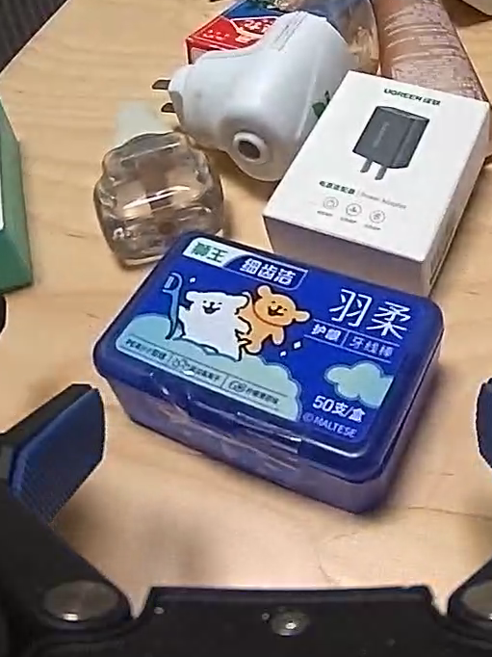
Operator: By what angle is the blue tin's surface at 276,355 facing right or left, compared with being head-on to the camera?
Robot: 8° left
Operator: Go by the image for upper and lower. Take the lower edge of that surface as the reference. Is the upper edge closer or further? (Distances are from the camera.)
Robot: further
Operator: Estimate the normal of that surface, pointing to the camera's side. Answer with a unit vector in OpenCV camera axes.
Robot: x=-0.15, y=-0.55, z=-0.82
